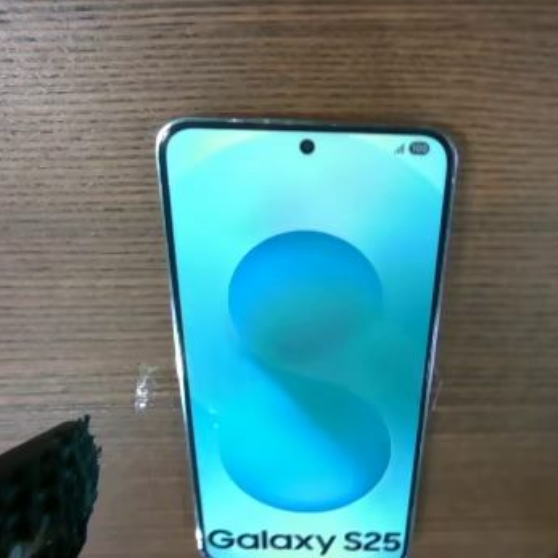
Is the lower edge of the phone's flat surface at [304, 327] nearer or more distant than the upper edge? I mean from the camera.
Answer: More distant
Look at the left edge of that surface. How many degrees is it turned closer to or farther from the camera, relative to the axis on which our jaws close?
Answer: 2° closer
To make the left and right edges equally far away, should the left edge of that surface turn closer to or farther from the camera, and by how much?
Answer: Turn it 3° closer to the camera
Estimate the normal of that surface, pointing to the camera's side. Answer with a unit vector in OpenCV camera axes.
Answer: [-0.09, 0.41, -0.91]
